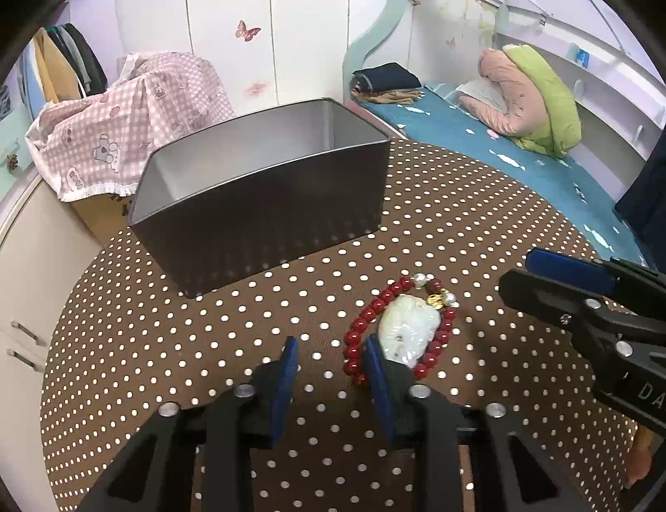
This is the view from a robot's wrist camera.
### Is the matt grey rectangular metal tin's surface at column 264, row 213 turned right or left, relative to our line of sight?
Right

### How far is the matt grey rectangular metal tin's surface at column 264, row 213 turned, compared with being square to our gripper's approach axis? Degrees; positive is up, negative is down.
-40

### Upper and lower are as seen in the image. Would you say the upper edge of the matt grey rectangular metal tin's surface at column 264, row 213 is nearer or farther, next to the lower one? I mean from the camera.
Nearer

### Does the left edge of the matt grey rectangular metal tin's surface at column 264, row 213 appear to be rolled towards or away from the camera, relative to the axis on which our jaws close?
Towards

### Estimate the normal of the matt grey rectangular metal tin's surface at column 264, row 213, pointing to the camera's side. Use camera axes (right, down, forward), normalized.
x=0.40, y=0.71, z=-0.58

